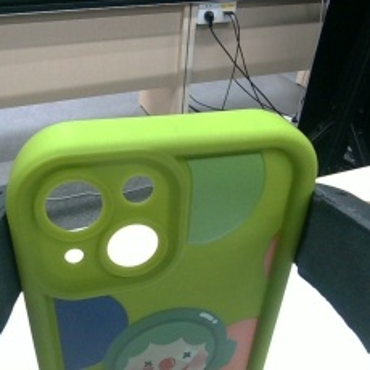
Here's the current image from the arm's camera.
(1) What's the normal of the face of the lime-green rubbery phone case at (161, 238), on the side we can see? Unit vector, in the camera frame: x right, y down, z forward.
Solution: (0.29, 0.42, -0.86)
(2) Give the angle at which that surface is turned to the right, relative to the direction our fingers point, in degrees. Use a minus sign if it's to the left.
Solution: 9
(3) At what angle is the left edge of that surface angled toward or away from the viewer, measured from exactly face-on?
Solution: 16° toward.
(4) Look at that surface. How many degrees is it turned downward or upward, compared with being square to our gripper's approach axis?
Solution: 6° down.
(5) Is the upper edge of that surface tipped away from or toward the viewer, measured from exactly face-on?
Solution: Toward.
